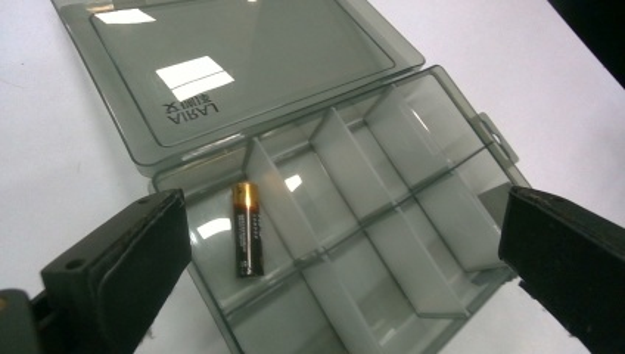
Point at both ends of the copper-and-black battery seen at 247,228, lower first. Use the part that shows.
250,276 and 245,182
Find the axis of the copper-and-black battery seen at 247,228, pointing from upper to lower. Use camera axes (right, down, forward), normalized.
x=0.11, y=0.96, z=-0.27
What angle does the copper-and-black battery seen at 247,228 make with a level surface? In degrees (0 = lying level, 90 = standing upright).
5°
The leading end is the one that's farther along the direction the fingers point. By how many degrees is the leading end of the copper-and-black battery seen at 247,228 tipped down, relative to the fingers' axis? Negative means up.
-57
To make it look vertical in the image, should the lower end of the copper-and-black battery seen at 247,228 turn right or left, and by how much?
turn it 3° left
